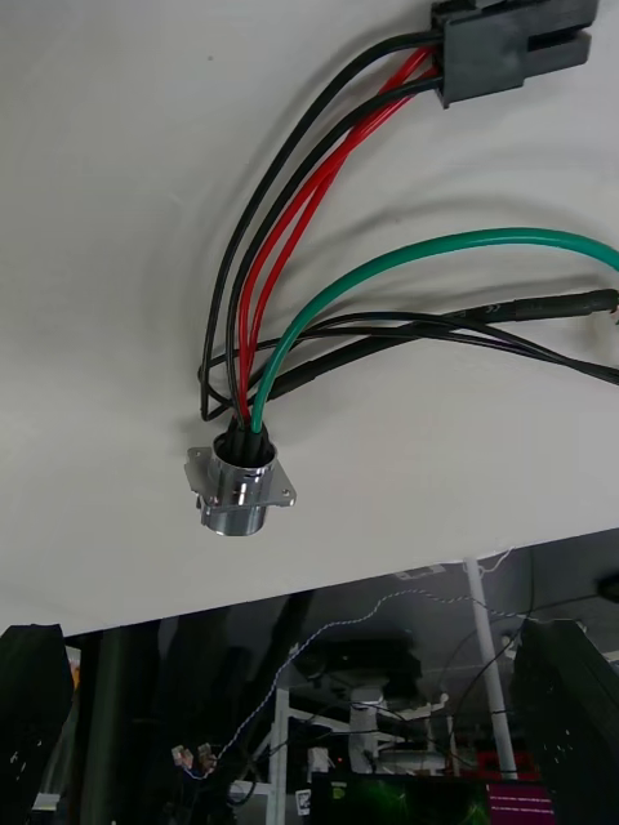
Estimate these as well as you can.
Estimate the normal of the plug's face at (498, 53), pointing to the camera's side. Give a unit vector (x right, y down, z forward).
[0.02, 0.67, -0.74]

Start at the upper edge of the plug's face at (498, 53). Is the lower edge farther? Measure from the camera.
Yes.

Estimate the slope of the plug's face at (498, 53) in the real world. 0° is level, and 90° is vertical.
7 deg.

